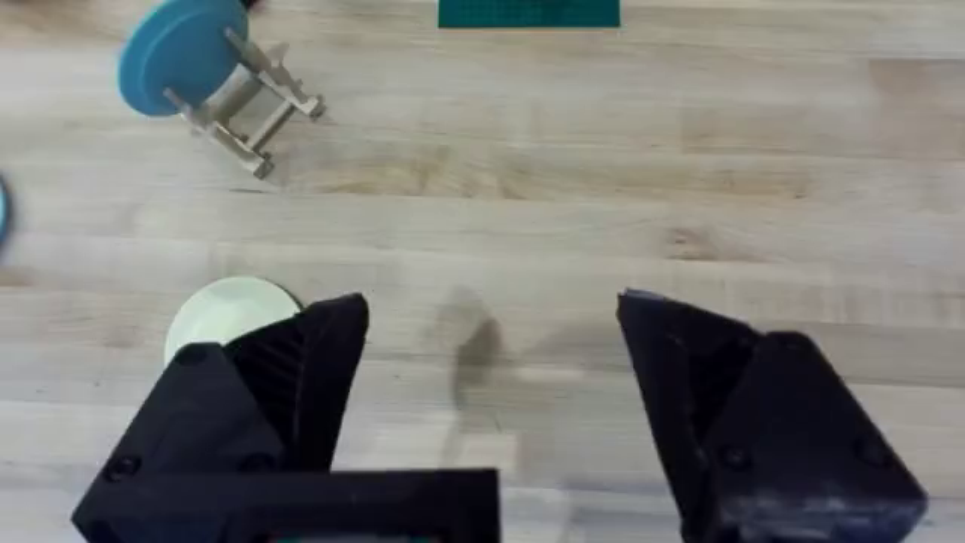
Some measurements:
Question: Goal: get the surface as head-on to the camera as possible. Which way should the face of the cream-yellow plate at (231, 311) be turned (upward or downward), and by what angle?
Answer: turn it downward by 5°

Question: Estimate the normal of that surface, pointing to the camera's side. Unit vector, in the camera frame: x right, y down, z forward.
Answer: x=-0.06, y=-0.14, z=-0.99

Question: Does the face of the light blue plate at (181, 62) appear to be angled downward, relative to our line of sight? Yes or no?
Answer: yes

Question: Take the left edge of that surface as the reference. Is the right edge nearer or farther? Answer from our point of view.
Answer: farther

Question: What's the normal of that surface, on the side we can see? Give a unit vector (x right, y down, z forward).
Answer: x=0.75, y=0.66, z=-0.01

